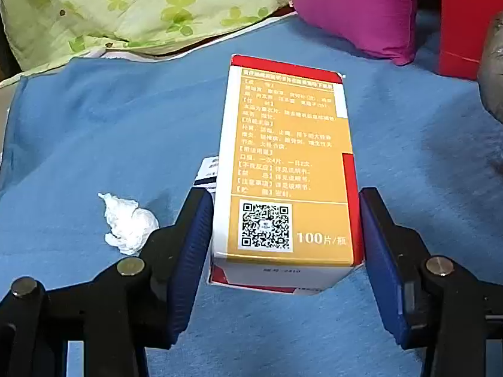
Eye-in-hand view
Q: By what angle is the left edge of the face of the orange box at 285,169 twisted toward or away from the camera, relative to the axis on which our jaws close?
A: toward by 11 degrees
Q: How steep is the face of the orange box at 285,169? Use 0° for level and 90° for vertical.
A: 30 degrees
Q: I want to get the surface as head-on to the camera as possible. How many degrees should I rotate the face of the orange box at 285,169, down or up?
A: turn it down by 29 degrees
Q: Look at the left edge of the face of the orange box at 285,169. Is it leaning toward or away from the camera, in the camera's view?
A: toward
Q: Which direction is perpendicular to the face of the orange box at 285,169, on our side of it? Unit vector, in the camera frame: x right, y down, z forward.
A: x=0.14, y=-0.43, z=-0.89
